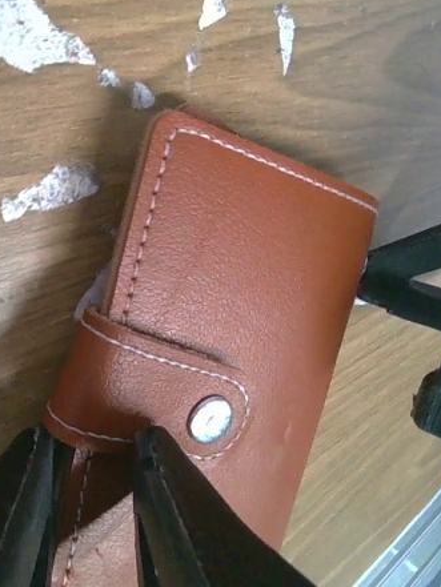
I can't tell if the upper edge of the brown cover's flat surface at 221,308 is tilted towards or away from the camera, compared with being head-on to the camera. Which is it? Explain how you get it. Normal (right, down, forward): [0.68, 0.19, -0.71]
Result: Towards the camera.
